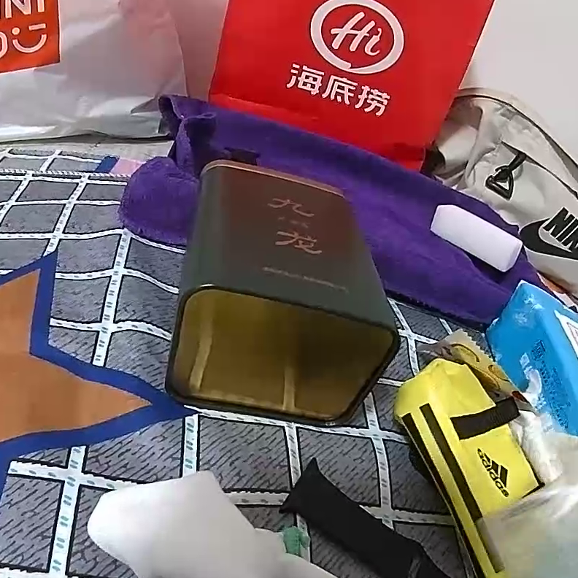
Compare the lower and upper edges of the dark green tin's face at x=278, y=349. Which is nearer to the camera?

The upper edge.

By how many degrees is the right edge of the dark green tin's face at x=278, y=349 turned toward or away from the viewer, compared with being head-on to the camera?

3° away from the viewer.

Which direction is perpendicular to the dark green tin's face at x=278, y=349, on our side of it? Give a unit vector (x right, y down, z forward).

x=0.06, y=0.61, z=-0.79

